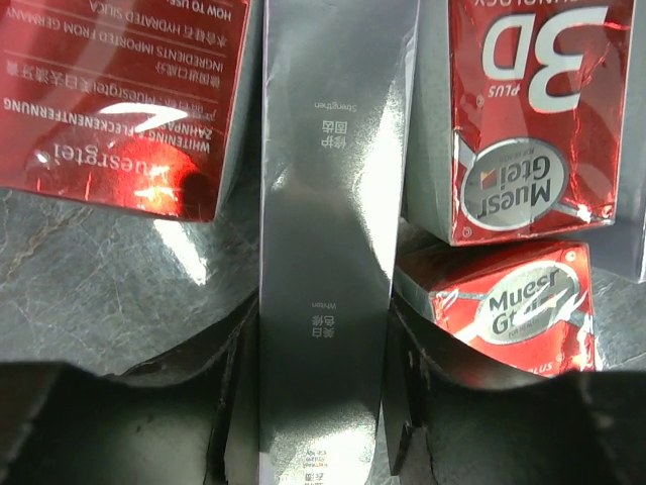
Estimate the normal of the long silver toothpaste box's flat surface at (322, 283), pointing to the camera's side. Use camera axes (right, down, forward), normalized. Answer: x=0.06, y=0.24, z=-0.97
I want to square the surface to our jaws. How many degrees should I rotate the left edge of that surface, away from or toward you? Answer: turn it 4° away from me
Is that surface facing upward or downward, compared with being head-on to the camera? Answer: down
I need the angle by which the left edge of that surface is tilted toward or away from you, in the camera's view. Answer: 3° toward
